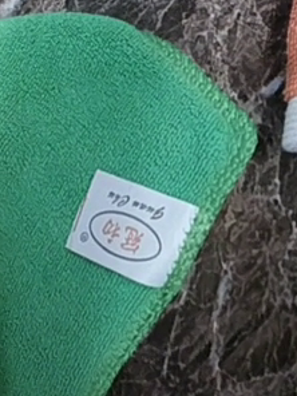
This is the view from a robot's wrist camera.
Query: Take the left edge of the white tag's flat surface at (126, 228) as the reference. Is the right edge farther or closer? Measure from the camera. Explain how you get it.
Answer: Normal (right, down, forward): x=-0.43, y=-0.27, z=-0.86
Result: closer
